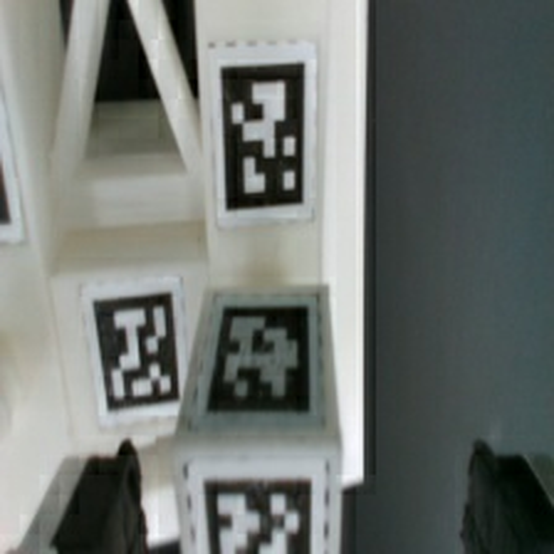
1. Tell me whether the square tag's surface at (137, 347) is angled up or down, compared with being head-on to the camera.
Down.
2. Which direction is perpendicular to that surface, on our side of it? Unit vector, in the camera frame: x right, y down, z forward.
x=0.10, y=0.45, z=-0.89
